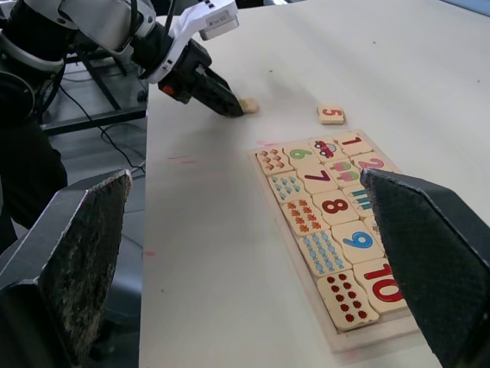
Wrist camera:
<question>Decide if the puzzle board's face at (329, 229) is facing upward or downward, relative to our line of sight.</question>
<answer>up</answer>
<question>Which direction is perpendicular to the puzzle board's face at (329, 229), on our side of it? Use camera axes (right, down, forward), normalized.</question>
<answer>(-0.05, -0.73, -0.69)</answer>
